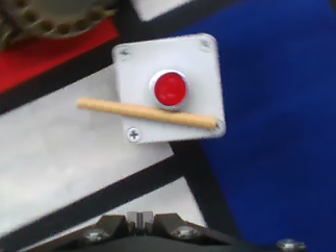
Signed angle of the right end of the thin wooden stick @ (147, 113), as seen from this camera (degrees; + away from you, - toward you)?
0
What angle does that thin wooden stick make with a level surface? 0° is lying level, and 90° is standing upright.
1°
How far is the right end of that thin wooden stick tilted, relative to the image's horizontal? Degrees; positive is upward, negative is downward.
-9
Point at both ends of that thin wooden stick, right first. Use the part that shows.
(217, 124) and (77, 102)
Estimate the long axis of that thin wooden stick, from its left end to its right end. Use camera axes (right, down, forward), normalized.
(0.99, 0.16, 0.05)
